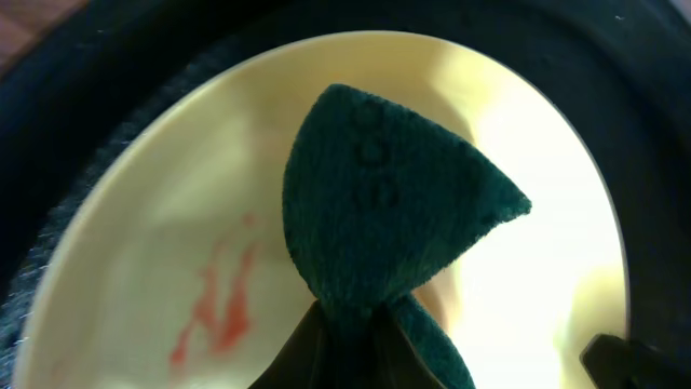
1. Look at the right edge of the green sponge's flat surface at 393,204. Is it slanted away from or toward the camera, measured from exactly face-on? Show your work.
Normal (right, down, forward): x=0.15, y=-0.05, z=-0.99
Result: away
